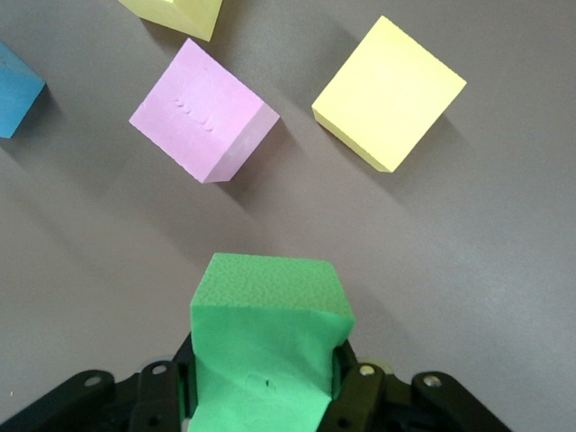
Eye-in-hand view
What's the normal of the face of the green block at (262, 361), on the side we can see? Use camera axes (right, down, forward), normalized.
(0.04, 0.18, -0.98)
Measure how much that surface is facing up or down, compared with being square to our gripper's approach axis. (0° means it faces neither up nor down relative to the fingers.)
down by 6 degrees
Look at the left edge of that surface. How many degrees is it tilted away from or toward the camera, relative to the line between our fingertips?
toward by 3 degrees
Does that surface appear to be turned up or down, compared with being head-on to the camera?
down
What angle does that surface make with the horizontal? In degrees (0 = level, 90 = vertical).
10 degrees
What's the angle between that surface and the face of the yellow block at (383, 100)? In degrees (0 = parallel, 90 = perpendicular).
10 degrees
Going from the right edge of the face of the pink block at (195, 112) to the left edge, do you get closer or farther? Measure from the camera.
farther
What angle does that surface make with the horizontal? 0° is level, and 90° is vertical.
1 degree
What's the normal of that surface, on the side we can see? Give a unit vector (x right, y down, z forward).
(-0.13, 0.12, -0.99)
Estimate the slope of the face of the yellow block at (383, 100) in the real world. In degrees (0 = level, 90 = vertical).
0 degrees
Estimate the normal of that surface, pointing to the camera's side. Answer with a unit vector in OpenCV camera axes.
(-0.13, 0.13, -0.98)
